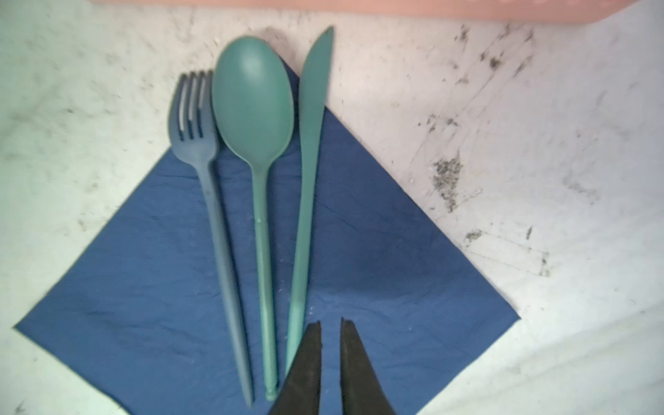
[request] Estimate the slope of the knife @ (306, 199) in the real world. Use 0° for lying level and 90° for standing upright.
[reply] 0 deg
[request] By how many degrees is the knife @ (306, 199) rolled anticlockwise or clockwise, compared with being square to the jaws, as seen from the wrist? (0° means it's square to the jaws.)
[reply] clockwise by 5 deg
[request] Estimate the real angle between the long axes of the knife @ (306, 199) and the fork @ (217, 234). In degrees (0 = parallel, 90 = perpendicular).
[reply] 14 deg
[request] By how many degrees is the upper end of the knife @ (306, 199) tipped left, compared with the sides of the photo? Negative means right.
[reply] -4
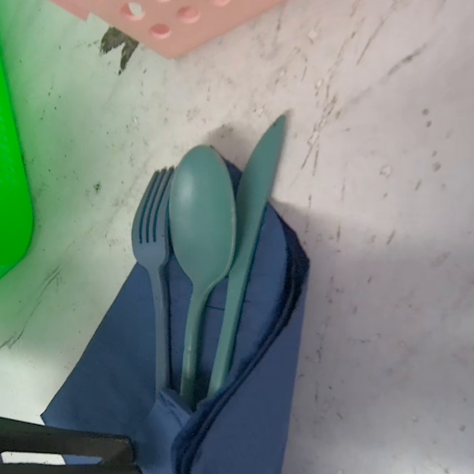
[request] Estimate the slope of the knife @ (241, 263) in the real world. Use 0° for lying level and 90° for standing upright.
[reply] 7 deg
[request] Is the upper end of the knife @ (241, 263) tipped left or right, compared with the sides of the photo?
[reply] right
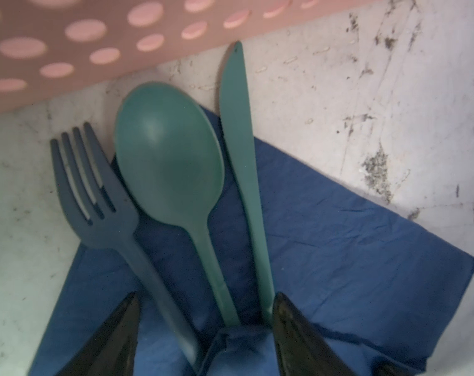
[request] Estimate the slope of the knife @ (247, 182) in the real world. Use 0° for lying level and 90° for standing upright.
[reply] 1 deg
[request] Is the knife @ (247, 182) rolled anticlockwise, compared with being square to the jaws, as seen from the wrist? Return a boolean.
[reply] true
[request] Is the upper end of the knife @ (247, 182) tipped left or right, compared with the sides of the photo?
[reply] left
